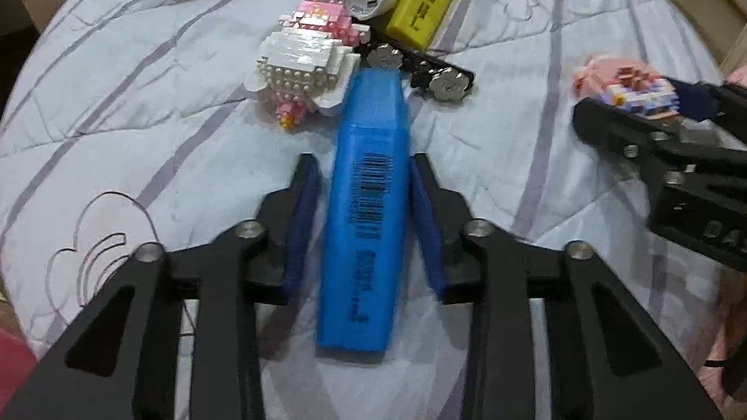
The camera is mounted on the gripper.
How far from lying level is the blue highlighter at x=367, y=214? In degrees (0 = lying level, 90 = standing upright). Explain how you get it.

Ends: lower x=353, y=356; upper x=379, y=68
Axis, upper to lower (right, down, forward): [-0.07, 0.96, -0.26]
Up: [0.05, -0.35, -0.93]
Result: 6°

